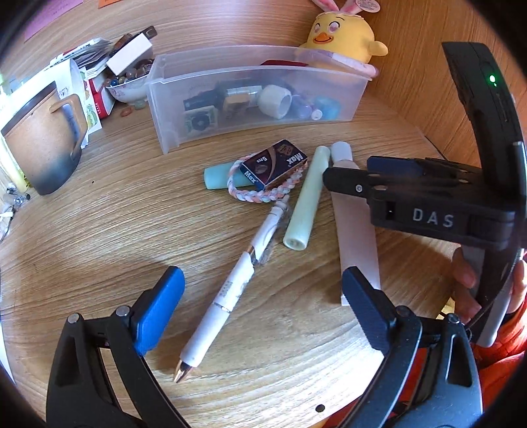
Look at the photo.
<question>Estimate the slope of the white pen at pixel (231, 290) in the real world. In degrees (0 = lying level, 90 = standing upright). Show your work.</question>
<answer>Ends: lower (175, 382); upper (287, 194)
Axis, upper to lower (right, down, forward): x=-0.45, y=0.72, z=-0.53
Up: x=0.07, y=-0.56, z=-0.82
Result: 0°</answer>
